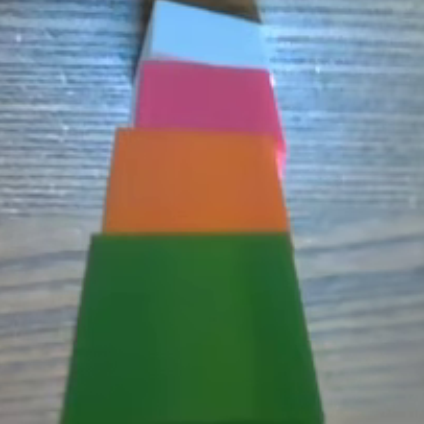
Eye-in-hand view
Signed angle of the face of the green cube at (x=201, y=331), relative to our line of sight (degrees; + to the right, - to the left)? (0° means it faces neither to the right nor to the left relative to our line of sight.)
-1
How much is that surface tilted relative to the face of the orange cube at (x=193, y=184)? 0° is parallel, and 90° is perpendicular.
2°
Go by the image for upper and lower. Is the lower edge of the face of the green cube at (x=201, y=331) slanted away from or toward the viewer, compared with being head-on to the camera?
toward the viewer
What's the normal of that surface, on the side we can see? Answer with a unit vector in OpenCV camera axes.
x=0.00, y=-0.71, z=-0.71
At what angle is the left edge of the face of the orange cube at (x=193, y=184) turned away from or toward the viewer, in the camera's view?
away from the viewer by 2°
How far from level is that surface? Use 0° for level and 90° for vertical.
87°
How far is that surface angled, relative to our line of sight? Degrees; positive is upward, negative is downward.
49
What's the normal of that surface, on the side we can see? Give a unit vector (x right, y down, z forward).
x=0.00, y=-0.73, z=-0.68
